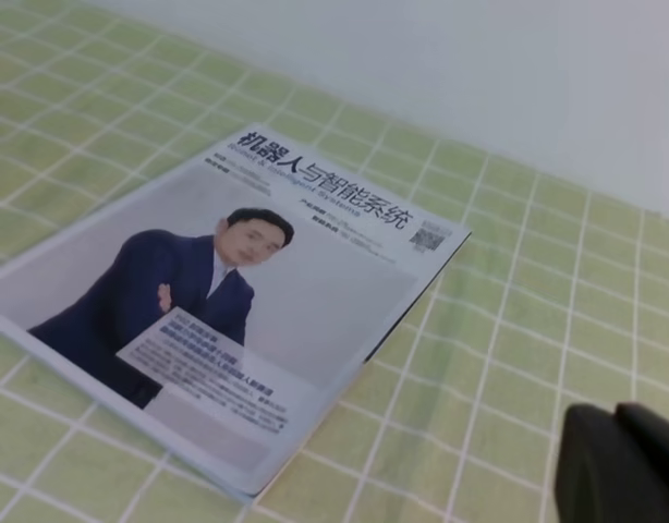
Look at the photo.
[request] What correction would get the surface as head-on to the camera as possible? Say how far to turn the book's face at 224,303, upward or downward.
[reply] Turn it 42° down.
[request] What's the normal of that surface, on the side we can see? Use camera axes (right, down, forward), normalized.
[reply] x=0.21, y=-0.71, z=-0.67
